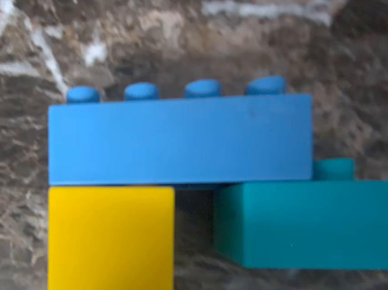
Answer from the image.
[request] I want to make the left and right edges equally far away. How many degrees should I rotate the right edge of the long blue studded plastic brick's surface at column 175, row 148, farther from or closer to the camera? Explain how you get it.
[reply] Normal (right, down, forward): [0.18, -0.18, -0.97]
Result: Turn it closer to the camera by 7 degrees
